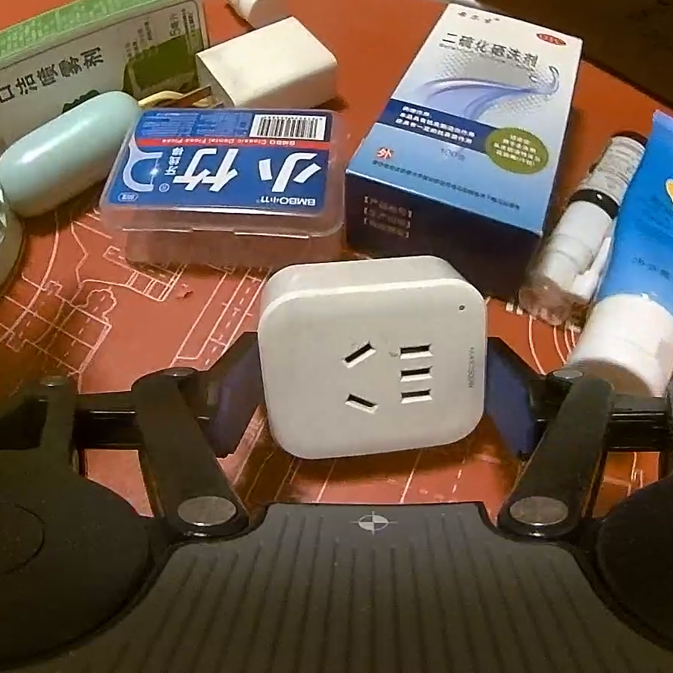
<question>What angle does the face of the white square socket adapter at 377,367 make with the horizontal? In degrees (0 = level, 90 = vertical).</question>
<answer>47°.</answer>
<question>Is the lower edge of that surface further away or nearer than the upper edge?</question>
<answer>Further away.</answer>
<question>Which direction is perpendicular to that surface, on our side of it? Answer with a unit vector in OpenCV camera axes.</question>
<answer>x=0.02, y=0.37, z=-0.93</answer>
